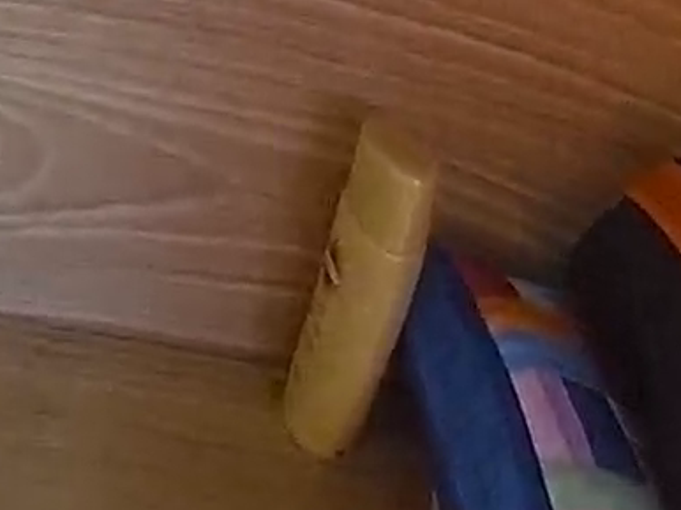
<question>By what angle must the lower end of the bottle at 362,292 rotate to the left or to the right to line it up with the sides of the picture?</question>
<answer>Turn it 17 degrees to the right.</answer>
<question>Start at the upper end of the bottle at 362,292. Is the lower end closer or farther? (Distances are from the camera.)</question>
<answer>Farther.</answer>
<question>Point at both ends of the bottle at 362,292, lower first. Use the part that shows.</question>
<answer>307,451 and 406,130</answer>
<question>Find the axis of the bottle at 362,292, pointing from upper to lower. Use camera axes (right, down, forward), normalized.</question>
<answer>(-0.29, 0.85, 0.43)</answer>
